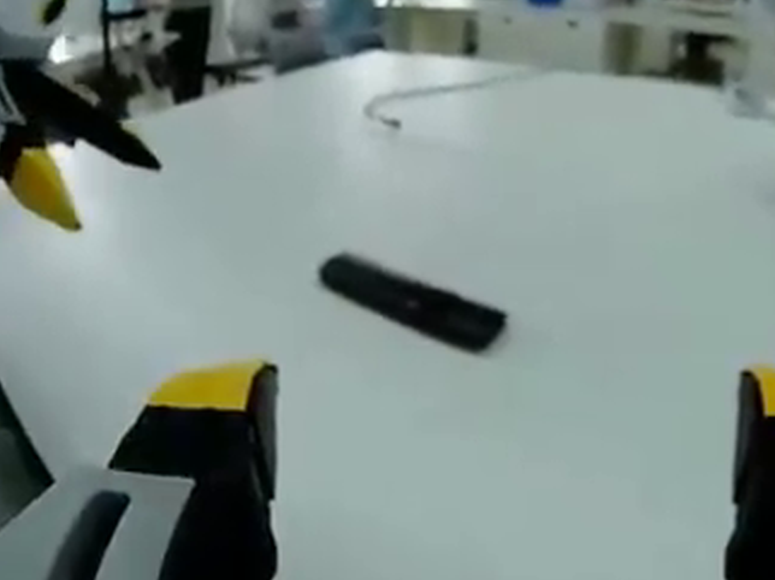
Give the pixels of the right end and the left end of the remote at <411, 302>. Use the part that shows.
<501, 338> and <322, 261>
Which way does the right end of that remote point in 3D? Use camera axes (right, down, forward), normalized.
x=0.76, y=0.33, z=-0.56
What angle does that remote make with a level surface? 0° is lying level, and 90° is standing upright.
0 deg
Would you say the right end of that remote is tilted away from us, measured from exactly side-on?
No
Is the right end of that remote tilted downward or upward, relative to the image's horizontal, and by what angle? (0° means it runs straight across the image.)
Down by 23 deg
